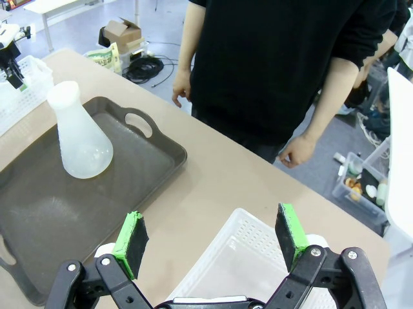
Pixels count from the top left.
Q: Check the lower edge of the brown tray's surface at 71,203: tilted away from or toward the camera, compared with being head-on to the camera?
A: Toward.
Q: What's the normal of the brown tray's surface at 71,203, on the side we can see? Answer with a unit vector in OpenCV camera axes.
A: (0.10, -0.59, -0.80)
